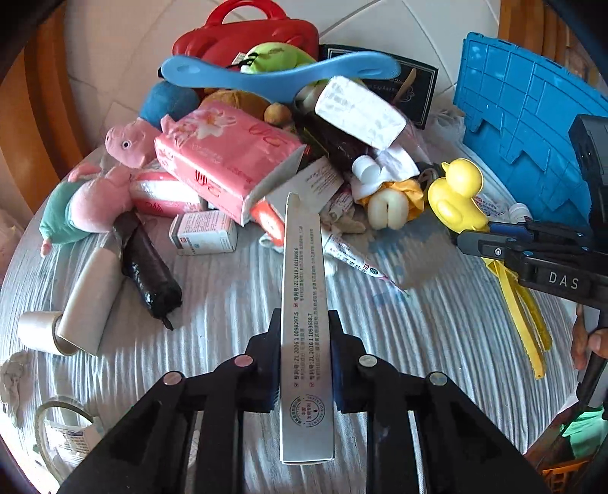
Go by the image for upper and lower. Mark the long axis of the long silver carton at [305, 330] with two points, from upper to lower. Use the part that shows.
[302, 192] and [307, 464]
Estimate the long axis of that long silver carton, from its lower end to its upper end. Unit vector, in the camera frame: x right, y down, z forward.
(-0.02, -0.76, 0.65)
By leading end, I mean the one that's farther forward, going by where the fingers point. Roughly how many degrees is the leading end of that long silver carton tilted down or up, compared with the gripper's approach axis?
Up by 36 degrees
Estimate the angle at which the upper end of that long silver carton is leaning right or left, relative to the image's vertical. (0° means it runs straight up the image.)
Left by 1 degree
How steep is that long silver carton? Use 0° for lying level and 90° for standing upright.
1 degree
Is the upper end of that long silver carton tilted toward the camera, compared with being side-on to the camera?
No
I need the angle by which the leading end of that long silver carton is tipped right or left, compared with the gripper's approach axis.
Left by 1 degree
